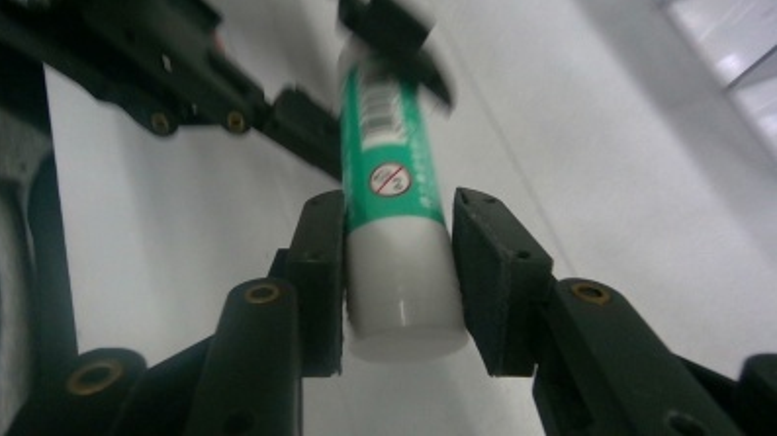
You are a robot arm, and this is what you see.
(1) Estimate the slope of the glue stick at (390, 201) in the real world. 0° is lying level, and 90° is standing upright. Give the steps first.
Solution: Ends: upper (370, 42); lower (411, 360)
Axis, lower to upper (right, down, forward): (-0.11, -0.93, 0.35)
Up: (-0.17, -0.21, -0.96)
Result: 7°
